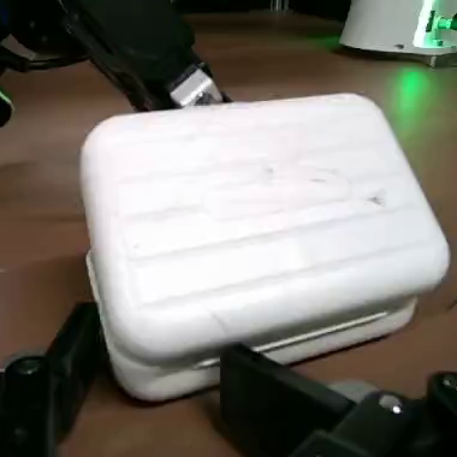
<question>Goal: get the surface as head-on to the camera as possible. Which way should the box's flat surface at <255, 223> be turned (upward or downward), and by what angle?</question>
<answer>Turn it downward by 23°.</answer>
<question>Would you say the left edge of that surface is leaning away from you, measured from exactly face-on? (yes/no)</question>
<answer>No.</answer>
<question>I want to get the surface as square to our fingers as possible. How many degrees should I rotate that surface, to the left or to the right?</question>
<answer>Turn it to the left by 12°.</answer>
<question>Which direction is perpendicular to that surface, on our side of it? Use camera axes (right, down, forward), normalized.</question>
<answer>[0.22, -0.37, -0.90]</answer>
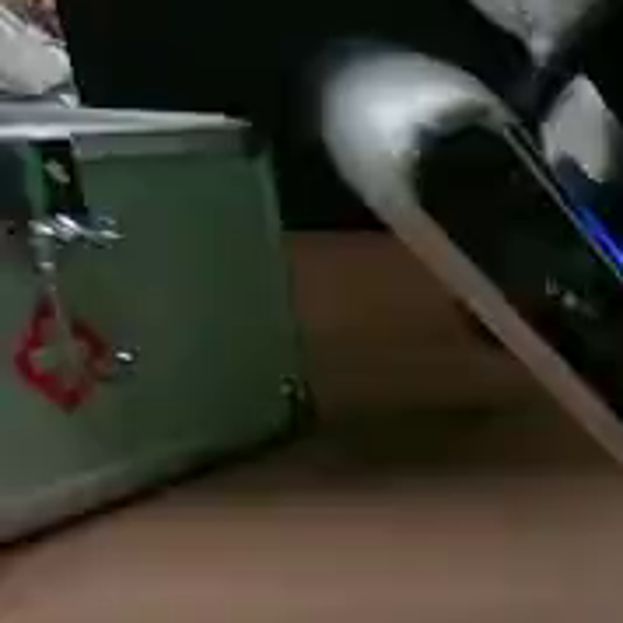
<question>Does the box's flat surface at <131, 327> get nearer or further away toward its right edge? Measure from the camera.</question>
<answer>Further away.</answer>
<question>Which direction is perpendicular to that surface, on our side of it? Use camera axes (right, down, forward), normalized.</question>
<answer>[0.84, 0.04, -0.54]</answer>
